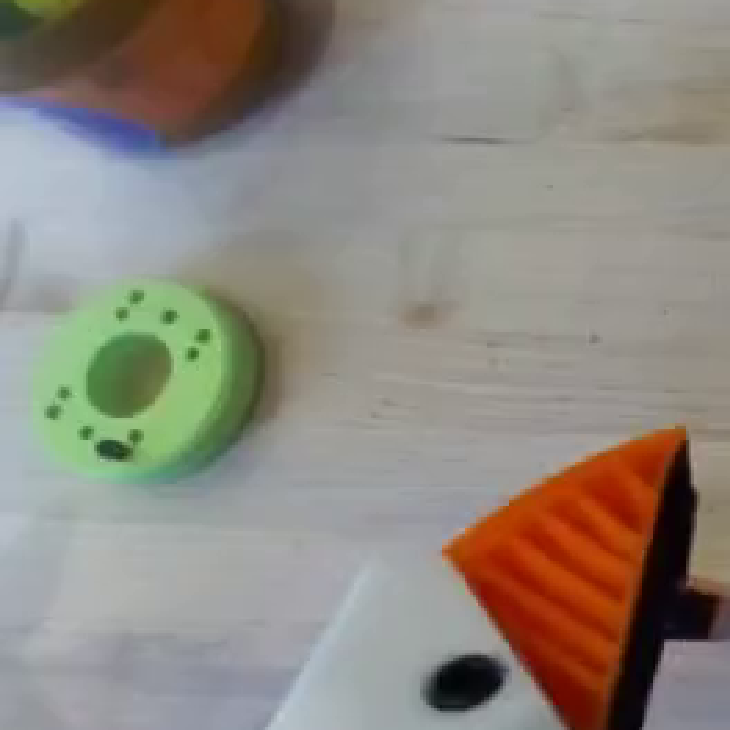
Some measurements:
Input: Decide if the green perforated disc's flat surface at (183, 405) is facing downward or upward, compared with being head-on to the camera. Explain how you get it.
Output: Normal (right, down, forward): x=-0.51, y=-0.30, z=-0.81
Result: Upward
